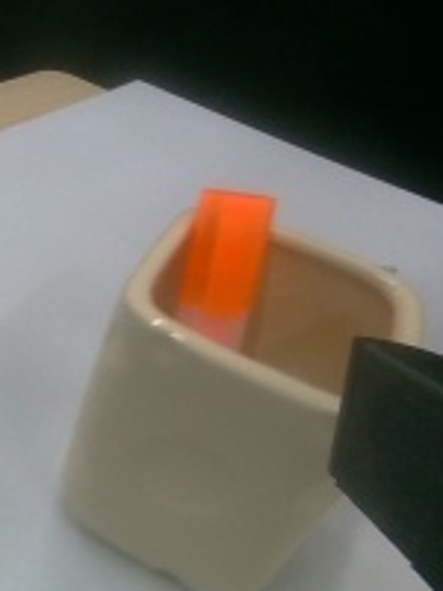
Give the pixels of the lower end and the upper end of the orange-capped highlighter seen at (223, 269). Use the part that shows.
(209, 342) and (237, 194)
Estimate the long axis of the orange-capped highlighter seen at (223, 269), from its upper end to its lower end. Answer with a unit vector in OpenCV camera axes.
(-0.17, 0.97, 0.15)
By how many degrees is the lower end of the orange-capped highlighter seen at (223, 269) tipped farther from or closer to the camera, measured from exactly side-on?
Farther by 6 degrees
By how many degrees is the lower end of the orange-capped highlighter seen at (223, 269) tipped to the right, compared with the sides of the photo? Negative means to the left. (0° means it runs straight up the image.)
-11
